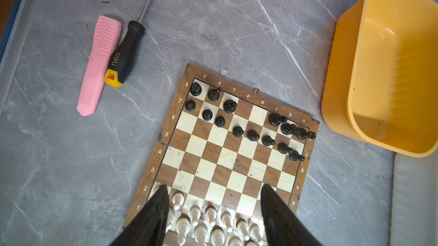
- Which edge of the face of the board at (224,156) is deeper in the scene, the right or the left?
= the right edge
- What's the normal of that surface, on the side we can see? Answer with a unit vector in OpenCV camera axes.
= (0.15, 0.01, -0.99)
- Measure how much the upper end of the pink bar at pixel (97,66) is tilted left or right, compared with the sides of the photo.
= right by 15 deg
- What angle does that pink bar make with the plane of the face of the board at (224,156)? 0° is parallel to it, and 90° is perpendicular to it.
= 4 deg
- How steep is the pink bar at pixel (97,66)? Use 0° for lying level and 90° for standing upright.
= 3 deg
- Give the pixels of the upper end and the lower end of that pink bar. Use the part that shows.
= (111,17) and (84,115)
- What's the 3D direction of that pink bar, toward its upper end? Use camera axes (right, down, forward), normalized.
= (0.23, -0.97, -0.04)
